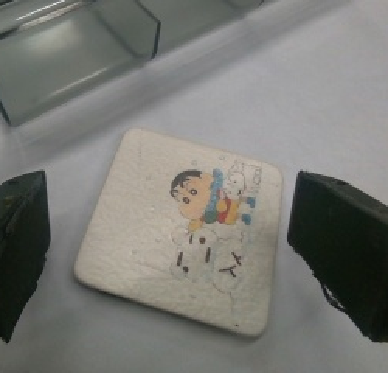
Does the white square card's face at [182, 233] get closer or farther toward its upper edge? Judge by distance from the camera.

Farther

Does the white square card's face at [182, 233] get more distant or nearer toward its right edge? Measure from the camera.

More distant

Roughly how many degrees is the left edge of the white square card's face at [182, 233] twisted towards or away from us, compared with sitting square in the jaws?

Towards by 3 degrees

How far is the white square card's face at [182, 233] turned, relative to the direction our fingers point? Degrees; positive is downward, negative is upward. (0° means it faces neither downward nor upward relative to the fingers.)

-45

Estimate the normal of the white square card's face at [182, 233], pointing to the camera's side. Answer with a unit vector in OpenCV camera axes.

(0.20, -0.45, -0.87)

